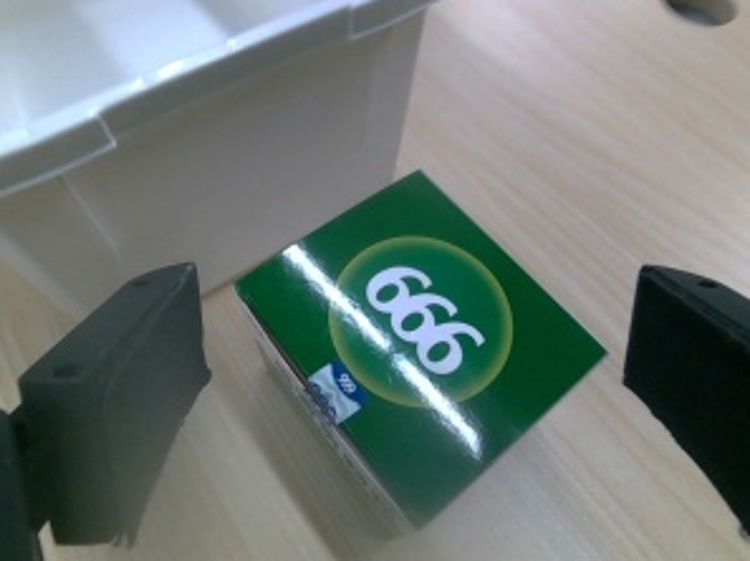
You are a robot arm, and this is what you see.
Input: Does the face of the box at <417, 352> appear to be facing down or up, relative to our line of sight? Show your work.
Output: Normal (right, down, forward): x=0.02, y=-0.46, z=-0.89
Result: Up.
